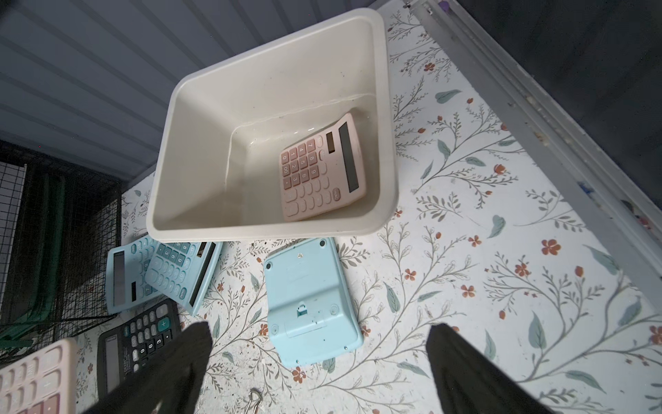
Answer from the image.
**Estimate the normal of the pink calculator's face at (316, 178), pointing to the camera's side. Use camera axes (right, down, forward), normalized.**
(-0.45, -0.19, -0.87)

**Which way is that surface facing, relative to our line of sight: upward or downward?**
Upward

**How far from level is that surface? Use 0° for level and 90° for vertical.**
8 degrees

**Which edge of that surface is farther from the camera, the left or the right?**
The left edge

